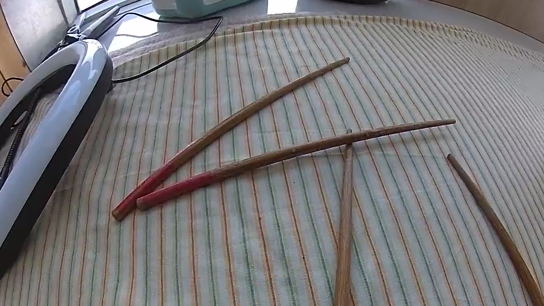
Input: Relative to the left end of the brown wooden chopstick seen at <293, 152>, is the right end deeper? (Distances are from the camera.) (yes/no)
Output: yes
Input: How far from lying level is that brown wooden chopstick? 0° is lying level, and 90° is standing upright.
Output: 0°
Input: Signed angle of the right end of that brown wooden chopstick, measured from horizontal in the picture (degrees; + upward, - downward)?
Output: 15
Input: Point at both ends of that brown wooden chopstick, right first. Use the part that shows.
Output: <455, 121> and <137, 206>
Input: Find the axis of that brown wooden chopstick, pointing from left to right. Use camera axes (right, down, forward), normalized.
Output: [0.95, -0.26, 0.18]
